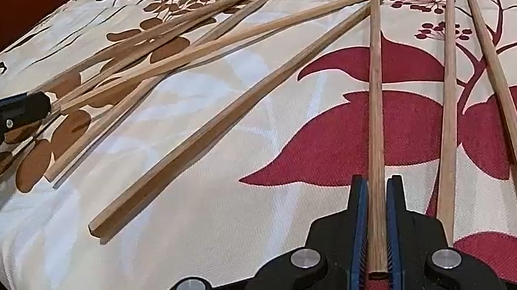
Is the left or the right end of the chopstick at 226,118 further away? Right.
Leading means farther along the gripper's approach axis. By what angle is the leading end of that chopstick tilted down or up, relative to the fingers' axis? Up by 24 deg.
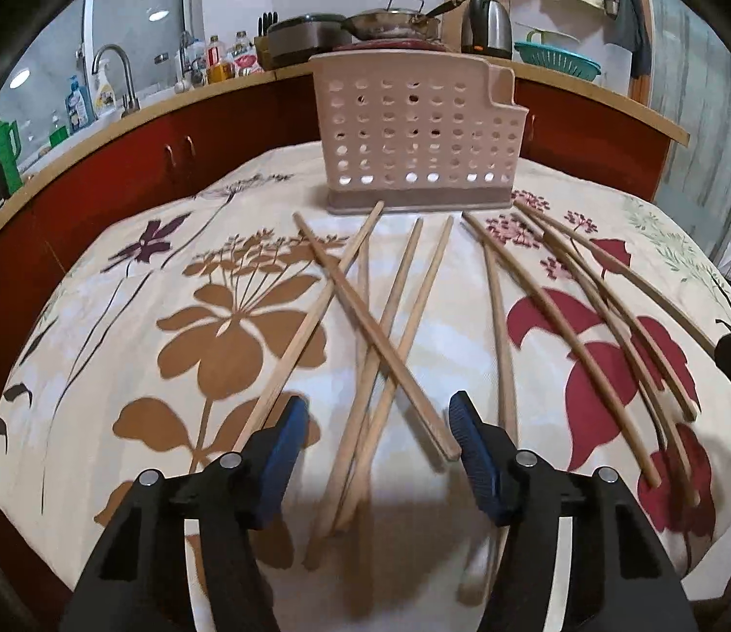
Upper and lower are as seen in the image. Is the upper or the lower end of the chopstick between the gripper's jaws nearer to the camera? Lower.
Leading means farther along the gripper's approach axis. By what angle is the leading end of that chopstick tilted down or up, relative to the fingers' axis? Up by 30 deg.
